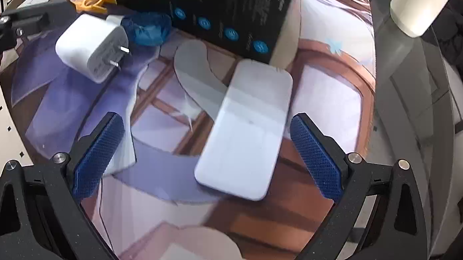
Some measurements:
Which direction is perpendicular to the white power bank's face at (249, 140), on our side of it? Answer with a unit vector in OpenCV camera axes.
x=0.09, y=-0.31, z=-0.94
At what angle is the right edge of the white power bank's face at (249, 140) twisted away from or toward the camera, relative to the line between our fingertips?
1° toward the camera
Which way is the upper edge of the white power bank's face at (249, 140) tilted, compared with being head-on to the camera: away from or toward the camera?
away from the camera
